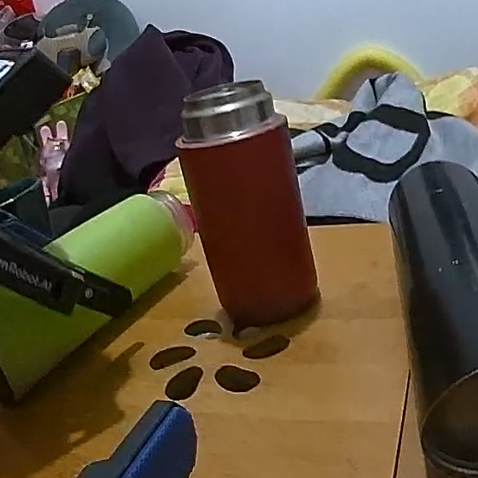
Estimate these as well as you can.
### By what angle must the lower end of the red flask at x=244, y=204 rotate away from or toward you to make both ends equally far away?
turn it 20 degrees toward me

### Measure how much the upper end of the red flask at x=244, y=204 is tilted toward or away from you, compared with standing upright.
1 degree away

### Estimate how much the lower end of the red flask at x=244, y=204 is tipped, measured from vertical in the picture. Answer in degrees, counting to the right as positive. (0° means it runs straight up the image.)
14

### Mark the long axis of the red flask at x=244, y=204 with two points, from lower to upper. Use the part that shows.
x=277, y=322 and x=217, y=86

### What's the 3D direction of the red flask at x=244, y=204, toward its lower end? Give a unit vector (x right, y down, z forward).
x=0.26, y=0.89, z=0.39

